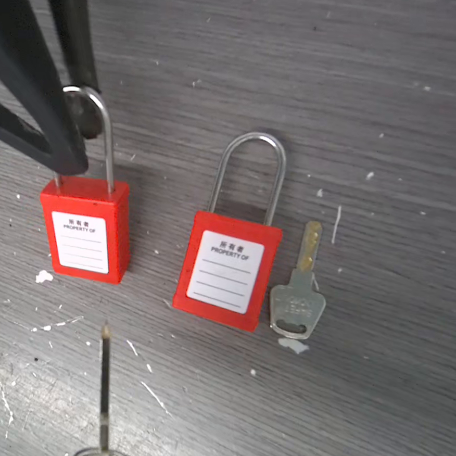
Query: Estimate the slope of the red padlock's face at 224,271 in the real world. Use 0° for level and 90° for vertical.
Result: 0°
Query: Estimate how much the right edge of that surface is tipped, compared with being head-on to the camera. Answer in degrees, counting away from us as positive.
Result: 2
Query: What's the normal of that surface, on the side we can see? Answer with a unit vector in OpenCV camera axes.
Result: (0.04, -0.16, -0.99)
